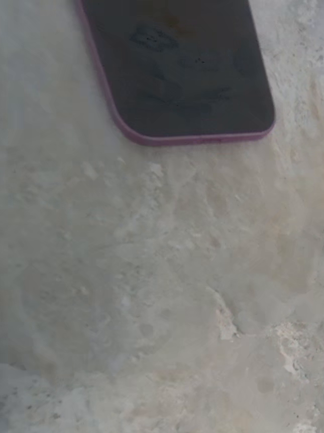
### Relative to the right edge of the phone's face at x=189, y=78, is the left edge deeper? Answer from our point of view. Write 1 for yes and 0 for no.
0

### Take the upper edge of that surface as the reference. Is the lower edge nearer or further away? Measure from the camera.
nearer

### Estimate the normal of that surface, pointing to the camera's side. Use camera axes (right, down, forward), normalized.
[0.16, -0.20, -0.97]

